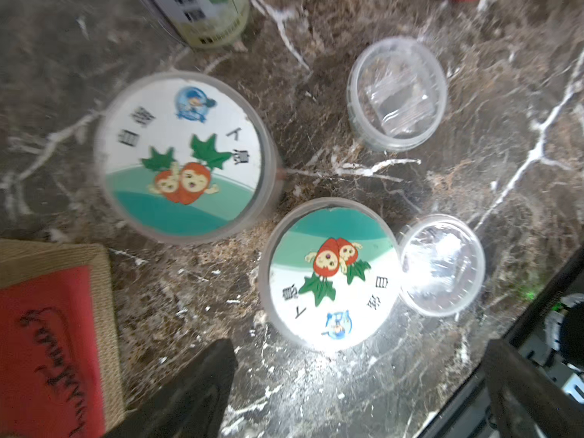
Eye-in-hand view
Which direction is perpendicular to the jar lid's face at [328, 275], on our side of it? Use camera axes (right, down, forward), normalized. [-0.06, 0.08, -0.99]
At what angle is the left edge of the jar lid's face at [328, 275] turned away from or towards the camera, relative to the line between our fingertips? 11 deg towards the camera
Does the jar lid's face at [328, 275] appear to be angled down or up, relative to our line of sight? Down
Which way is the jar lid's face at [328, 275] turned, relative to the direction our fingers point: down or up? Up
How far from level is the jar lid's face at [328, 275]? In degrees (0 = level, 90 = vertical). 2 deg
